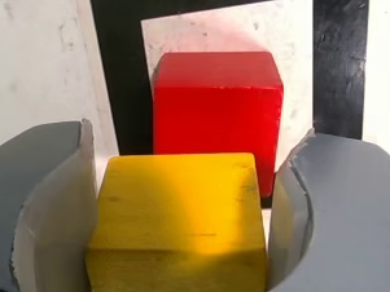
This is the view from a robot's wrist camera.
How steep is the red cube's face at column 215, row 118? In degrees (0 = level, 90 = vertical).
3°
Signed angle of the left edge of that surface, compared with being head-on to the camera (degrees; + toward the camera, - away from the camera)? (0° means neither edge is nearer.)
0
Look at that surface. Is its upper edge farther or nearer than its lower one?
nearer
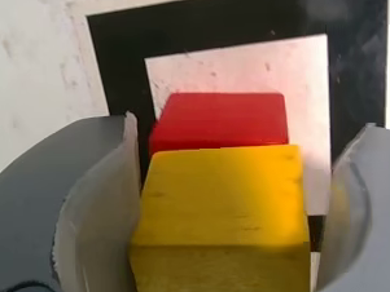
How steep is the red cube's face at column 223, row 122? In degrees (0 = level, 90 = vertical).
90°
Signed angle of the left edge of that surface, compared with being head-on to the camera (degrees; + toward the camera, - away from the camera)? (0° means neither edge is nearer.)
-1
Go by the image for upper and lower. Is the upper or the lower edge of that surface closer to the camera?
lower
